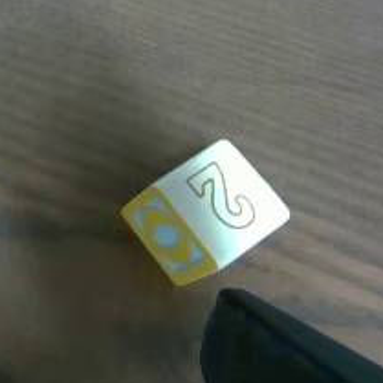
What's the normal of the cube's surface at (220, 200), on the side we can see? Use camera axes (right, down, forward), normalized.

x=0.37, y=-0.28, z=-0.89

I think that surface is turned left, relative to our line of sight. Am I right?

no

